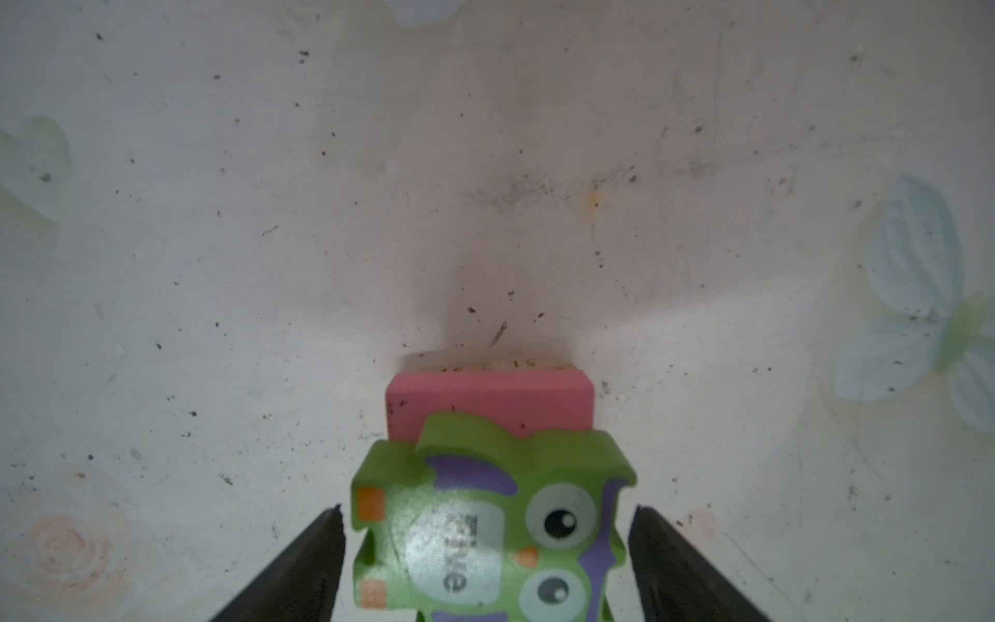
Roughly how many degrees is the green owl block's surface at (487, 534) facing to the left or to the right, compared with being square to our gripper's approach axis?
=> 0 degrees
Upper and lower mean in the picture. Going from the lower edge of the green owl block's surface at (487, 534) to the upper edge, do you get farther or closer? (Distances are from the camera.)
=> Closer
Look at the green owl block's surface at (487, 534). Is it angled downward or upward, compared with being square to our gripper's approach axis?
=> Upward
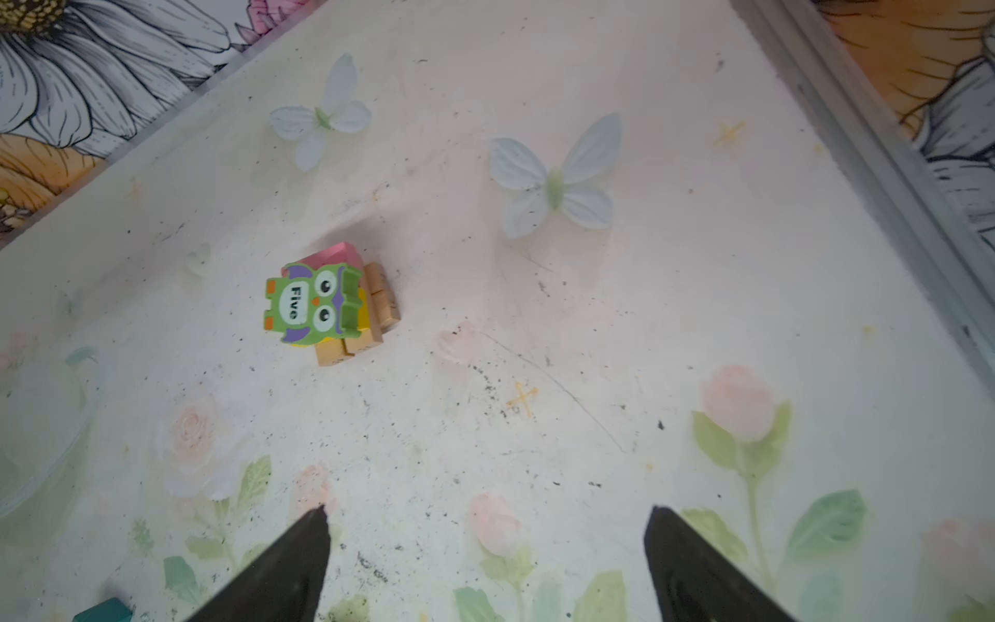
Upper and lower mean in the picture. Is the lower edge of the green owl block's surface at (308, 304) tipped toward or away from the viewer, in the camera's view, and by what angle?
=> 12 degrees toward the viewer
